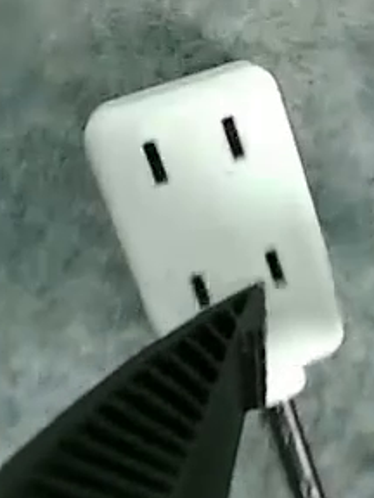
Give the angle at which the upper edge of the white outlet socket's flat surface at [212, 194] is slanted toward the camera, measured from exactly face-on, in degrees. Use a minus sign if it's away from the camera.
10
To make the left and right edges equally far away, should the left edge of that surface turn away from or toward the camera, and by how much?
Turn it away from the camera by 2°
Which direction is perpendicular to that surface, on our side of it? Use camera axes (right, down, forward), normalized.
[0.01, 0.24, -0.97]
